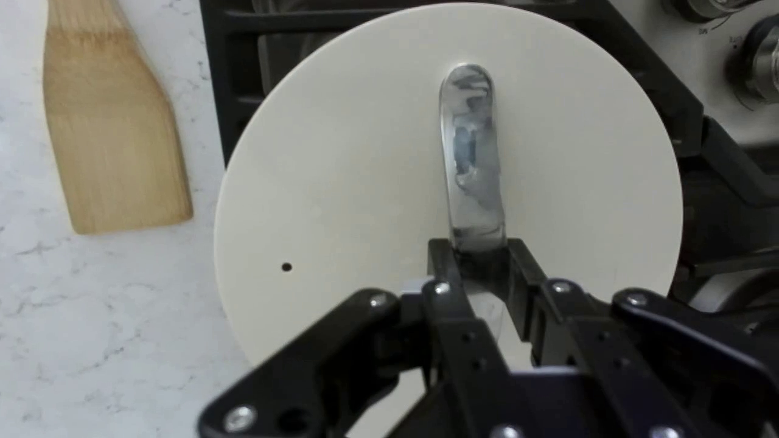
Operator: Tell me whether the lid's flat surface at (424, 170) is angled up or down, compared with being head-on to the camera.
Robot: down
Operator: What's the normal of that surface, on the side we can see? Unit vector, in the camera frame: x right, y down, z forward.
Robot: (0.06, 0.24, -0.97)
